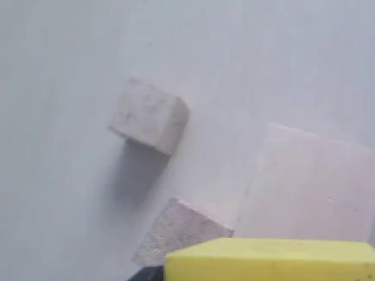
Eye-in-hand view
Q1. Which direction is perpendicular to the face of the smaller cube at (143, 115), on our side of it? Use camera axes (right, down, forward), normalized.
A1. x=-0.21, y=-0.22, z=-0.95

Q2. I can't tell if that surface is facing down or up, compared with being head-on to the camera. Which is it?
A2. up

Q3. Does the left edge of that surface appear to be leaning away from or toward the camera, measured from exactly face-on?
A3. away from the camera

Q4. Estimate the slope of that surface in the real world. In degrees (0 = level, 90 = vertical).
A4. 1 deg

